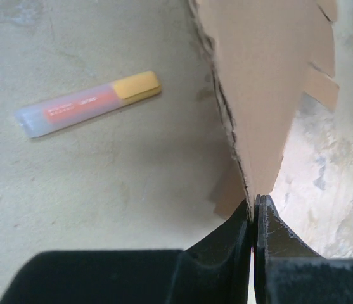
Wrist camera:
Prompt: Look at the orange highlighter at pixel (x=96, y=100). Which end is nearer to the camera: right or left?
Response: Left.

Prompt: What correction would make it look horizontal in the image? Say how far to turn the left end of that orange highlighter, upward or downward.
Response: Turn it up by 20 degrees.

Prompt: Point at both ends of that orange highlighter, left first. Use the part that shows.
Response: (x=22, y=127) and (x=157, y=79)

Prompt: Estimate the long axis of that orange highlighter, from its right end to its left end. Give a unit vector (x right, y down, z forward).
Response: x=-0.82, y=0.47, z=-0.33

